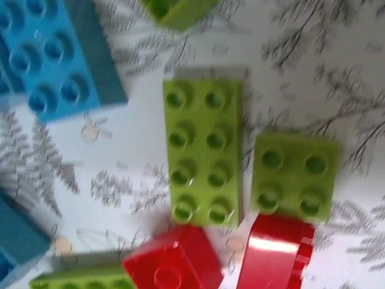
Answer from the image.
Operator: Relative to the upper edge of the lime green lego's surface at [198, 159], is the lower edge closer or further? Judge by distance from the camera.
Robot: further
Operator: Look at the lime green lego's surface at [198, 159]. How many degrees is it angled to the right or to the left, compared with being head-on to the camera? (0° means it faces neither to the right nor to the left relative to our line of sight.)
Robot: 22 degrees to the left
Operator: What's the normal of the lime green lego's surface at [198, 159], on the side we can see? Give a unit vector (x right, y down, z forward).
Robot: [-0.38, 0.18, -0.91]
